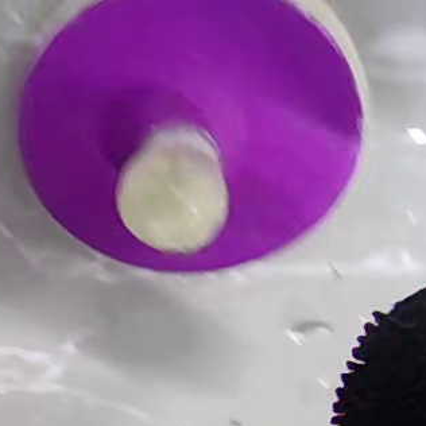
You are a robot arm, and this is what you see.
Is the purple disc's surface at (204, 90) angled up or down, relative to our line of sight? down
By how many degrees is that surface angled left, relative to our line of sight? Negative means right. 9
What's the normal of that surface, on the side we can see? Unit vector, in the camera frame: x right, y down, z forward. [-0.13, 0.64, -0.76]
